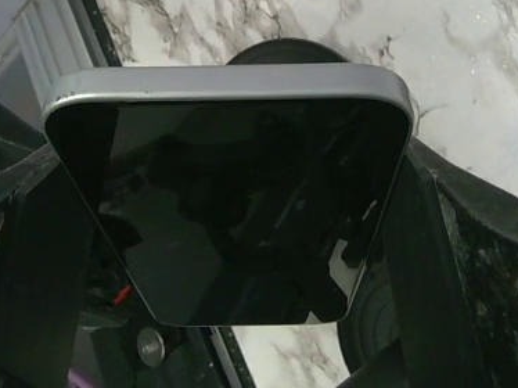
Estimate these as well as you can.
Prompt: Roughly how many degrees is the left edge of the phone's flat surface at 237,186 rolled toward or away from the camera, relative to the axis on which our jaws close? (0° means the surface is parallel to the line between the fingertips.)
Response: 0°

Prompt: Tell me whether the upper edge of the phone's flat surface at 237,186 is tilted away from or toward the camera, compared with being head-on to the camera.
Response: toward the camera

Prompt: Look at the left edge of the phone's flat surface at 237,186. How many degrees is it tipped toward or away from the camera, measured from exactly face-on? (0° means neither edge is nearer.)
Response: away from the camera by 3°

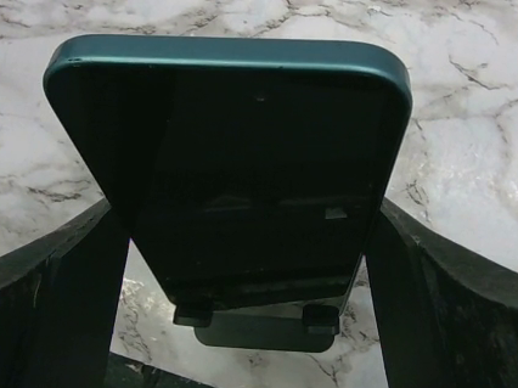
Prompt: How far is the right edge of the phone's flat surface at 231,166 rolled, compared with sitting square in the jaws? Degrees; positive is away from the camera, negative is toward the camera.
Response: -4

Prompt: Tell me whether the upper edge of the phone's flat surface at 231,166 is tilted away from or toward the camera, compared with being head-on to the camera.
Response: toward the camera

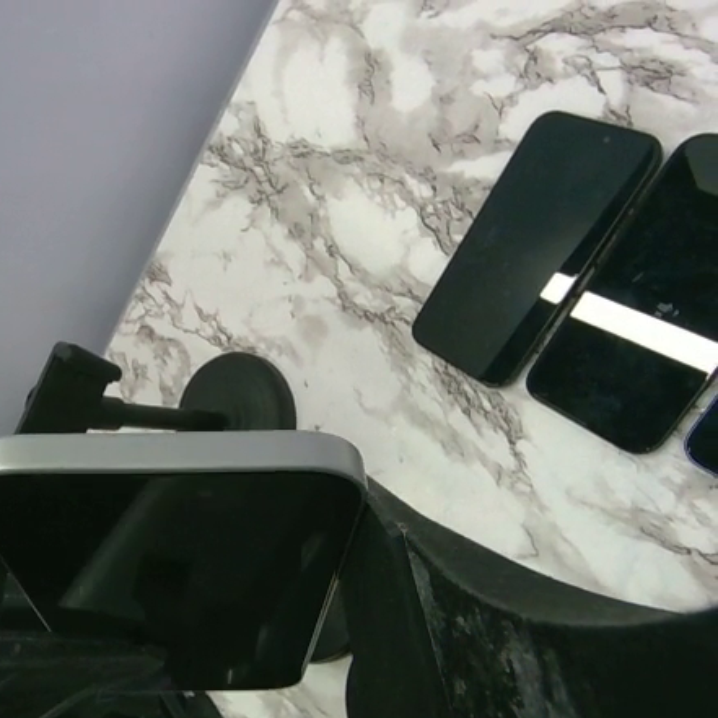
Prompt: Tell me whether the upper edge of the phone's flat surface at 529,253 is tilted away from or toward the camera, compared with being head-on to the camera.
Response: away from the camera

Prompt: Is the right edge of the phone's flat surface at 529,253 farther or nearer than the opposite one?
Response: nearer

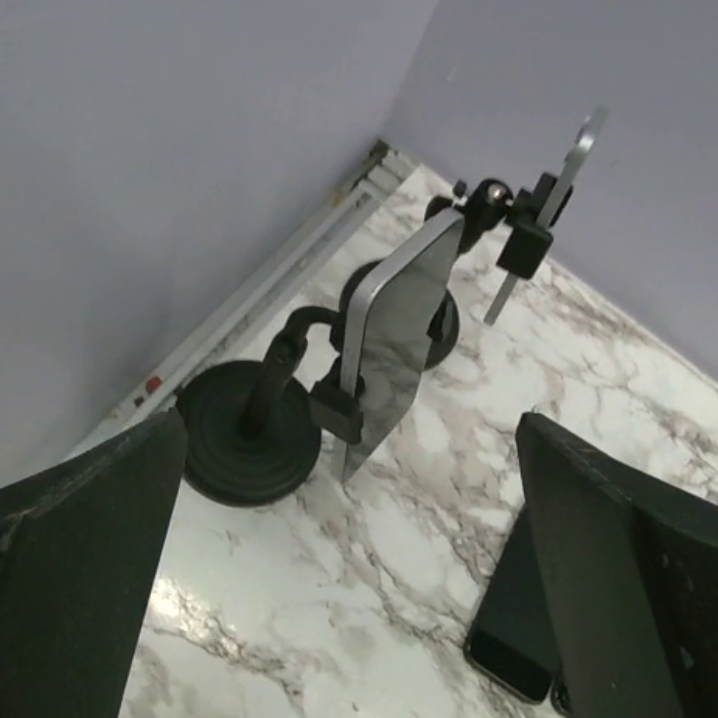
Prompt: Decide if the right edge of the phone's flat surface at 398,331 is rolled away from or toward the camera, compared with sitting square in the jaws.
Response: away from the camera

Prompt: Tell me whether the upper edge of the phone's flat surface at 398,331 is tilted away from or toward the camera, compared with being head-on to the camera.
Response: toward the camera

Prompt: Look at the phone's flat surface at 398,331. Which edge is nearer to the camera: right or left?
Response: the left edge

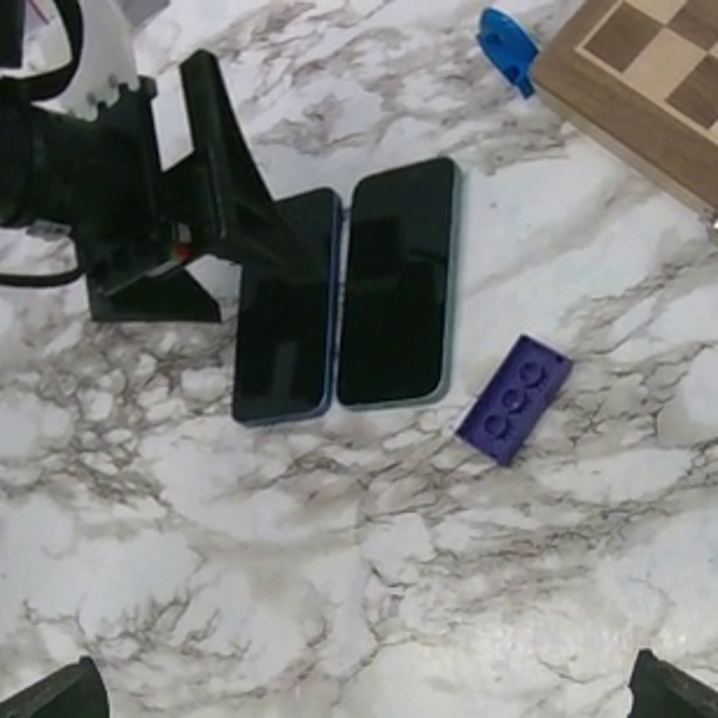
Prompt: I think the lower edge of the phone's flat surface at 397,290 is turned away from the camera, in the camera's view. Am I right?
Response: no

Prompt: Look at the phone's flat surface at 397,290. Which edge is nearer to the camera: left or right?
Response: the right edge

